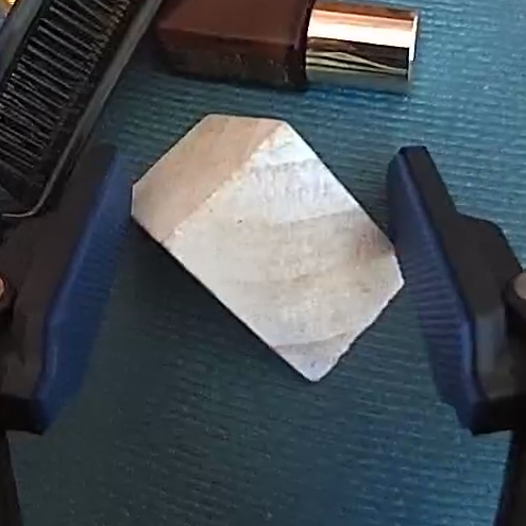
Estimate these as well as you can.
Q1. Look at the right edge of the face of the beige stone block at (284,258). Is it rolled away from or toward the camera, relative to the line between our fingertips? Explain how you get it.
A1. Normal (right, down, forward): x=0.36, y=0.20, z=-0.91
Line between the fingertips: x=1.00, y=0.00, z=0.01
Result: away

